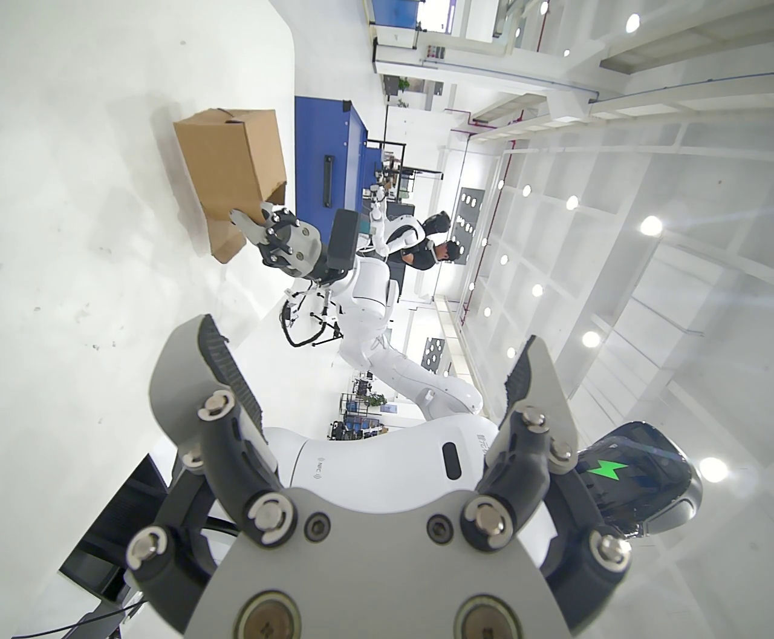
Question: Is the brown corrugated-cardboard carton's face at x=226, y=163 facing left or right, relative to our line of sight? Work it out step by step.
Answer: Normal (right, down, forward): [-0.13, 0.69, -0.71]
Result: left

